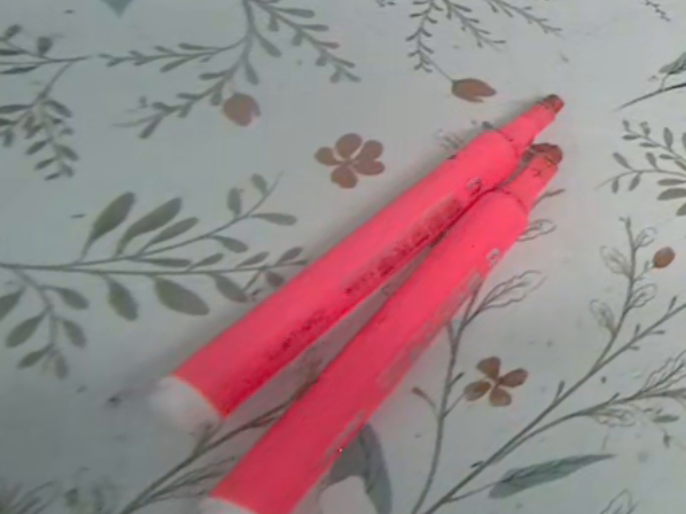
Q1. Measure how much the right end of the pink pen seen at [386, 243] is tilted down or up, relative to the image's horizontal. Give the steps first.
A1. Ends: right [562, 100]; left [168, 421]
Result: up by 39°

